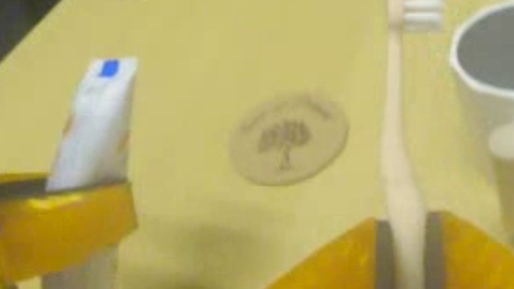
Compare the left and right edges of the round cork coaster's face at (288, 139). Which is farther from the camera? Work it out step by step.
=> Normal (right, down, forward): x=-0.35, y=-0.61, z=-0.71
Result: Left.
